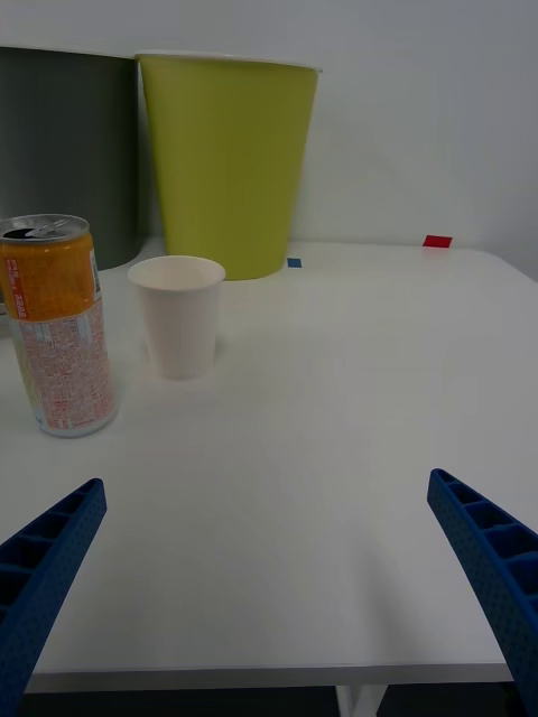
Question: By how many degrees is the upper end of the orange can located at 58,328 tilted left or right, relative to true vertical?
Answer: right by 3°

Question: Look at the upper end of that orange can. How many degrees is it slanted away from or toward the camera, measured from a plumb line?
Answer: toward by 1°

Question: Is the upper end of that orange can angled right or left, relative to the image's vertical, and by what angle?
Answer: left by 9°

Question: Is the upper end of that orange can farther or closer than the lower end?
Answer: closer

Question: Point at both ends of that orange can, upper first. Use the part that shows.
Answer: 41,215 and 75,436

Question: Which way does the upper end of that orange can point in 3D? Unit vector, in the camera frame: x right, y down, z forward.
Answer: [0.11, -0.85, -0.52]

